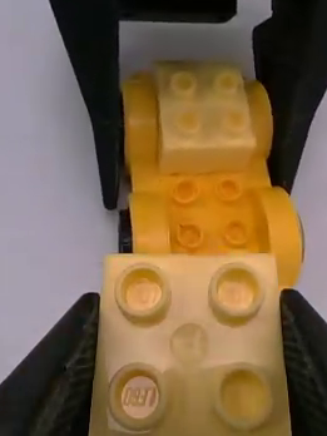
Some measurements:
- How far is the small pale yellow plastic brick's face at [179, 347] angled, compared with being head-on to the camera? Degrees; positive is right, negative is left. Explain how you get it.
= Normal (right, down, forward): [0.01, -0.41, -0.91]
Result: 2
